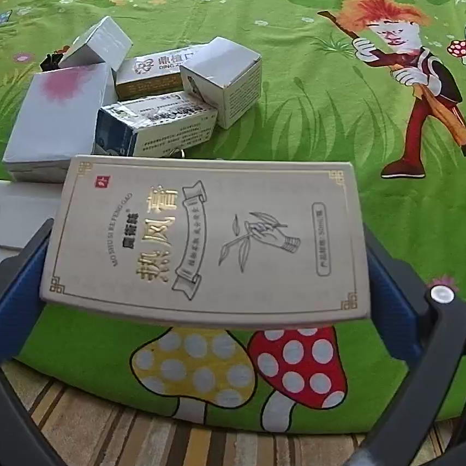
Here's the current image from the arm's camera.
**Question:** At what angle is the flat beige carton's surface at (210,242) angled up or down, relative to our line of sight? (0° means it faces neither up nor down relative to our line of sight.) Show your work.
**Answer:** Normal (right, down, forward): (0.02, -0.33, -0.94)
Result: up by 18 deg

